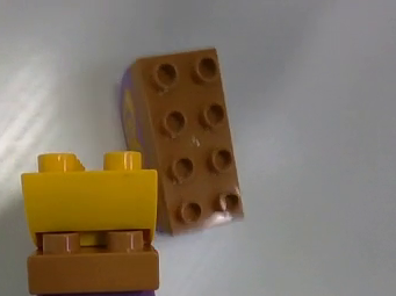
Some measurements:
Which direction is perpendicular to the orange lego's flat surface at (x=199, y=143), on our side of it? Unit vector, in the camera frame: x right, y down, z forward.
x=0.39, y=-0.16, z=-0.91
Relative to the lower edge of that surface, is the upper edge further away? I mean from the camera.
yep
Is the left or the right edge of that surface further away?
right
